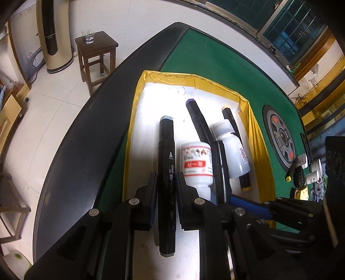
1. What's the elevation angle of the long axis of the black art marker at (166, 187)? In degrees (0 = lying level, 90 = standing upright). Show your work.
Ends: lower (166, 257); upper (166, 116)
Axis, upper to lower (right, down, forward): [0.02, 0.90, -0.44]
Up: [0.33, -0.40, -0.85]
Result: 2 degrees
